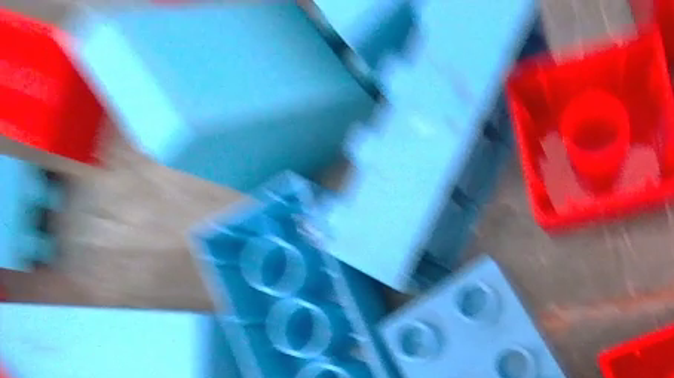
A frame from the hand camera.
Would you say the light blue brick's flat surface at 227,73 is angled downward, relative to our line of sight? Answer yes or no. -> no
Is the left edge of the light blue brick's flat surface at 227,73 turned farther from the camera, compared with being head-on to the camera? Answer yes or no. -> no
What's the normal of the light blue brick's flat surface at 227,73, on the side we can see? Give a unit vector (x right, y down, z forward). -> x=0.28, y=-0.58, z=-0.76
